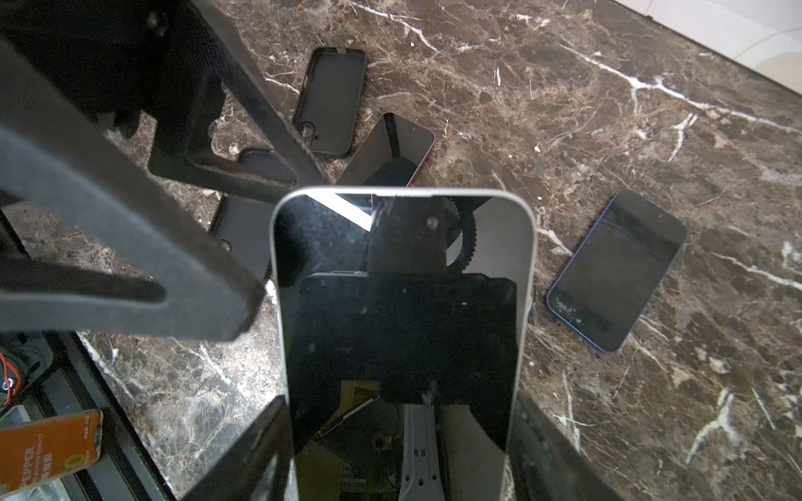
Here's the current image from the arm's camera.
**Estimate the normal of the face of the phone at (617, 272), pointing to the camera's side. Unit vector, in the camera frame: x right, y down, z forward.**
(-0.08, -0.29, -0.95)

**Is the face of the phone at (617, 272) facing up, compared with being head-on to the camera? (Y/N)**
Y

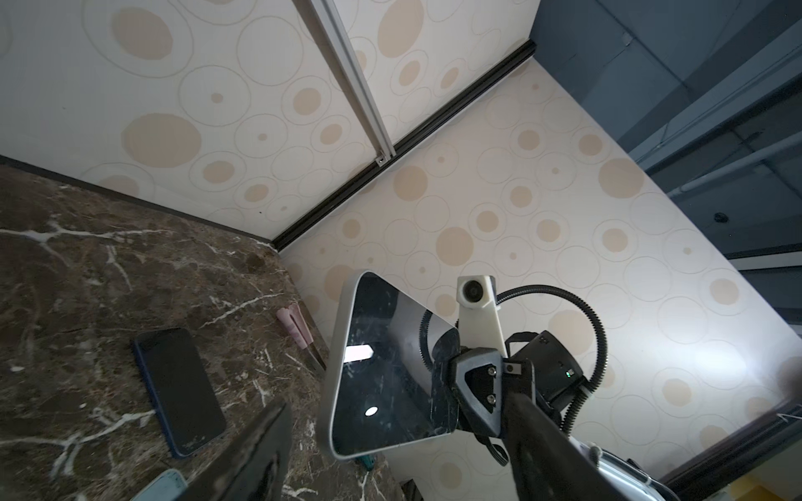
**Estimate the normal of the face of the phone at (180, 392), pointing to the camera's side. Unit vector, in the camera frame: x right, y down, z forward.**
(0.83, -0.55, -0.07)

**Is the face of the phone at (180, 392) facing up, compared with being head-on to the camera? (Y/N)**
Y

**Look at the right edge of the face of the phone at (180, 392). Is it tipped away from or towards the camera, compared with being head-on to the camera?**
away from the camera

